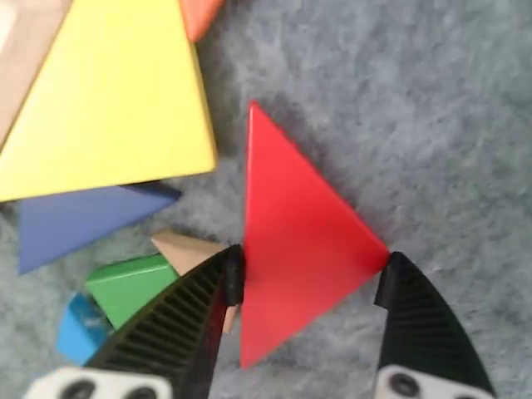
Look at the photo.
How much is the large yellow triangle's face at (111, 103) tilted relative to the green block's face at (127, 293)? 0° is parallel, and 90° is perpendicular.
4°
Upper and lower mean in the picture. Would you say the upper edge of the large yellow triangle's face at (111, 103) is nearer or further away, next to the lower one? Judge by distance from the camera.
nearer
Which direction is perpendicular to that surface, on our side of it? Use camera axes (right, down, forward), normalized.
[-0.06, 0.44, -0.90]
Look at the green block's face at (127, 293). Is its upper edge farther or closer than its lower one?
closer
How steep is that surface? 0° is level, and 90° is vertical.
1°
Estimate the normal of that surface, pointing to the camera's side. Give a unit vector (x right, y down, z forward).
[-0.04, 0.49, -0.87]
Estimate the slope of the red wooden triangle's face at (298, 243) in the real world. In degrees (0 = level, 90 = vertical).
4°
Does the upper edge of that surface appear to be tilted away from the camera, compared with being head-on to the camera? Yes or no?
no
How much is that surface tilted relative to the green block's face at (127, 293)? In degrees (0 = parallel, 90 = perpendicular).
3°
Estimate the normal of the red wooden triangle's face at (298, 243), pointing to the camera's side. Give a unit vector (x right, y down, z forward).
[0.01, 0.48, -0.88]
